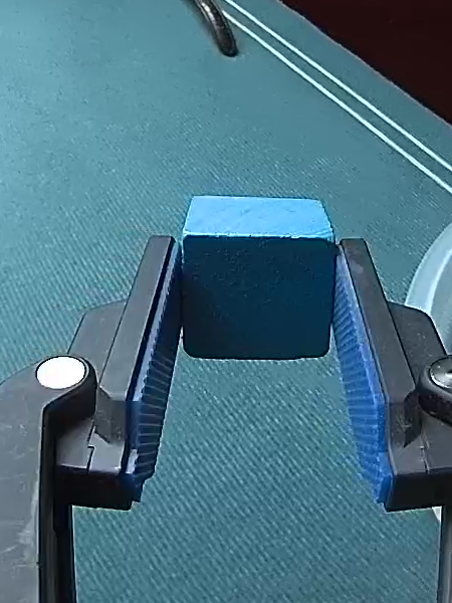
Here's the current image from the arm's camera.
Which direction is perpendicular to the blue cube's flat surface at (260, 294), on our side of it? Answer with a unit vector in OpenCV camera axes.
[-0.02, 0.56, -0.83]
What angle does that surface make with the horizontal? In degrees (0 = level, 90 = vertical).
68 degrees.
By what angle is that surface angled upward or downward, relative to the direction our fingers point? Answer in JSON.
{"direction": "up", "degrees": 1}
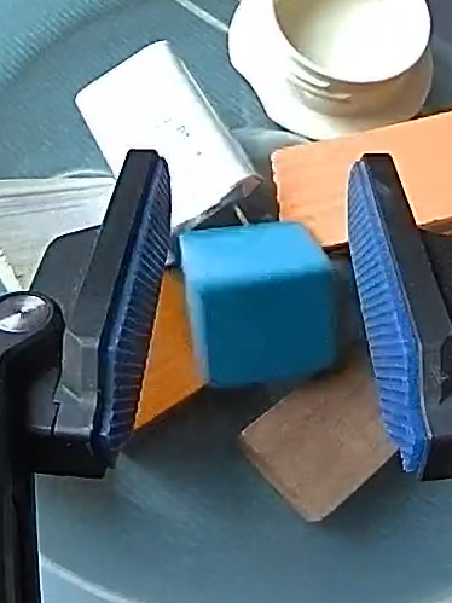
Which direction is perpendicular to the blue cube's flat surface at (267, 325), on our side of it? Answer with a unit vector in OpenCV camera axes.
[0.13, 0.63, -0.77]
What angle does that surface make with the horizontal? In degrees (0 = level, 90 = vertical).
58 degrees.
